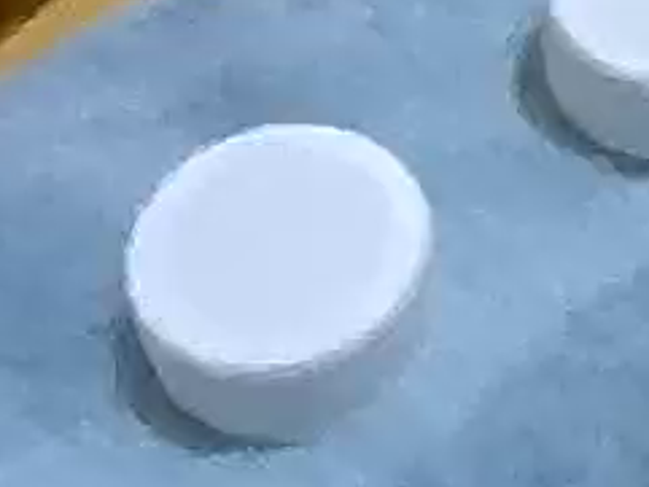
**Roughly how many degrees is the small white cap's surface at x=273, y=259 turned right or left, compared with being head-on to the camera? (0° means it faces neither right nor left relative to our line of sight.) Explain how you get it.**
Normal (right, down, forward): (-0.15, -0.58, -0.80)
Result: left by 12°

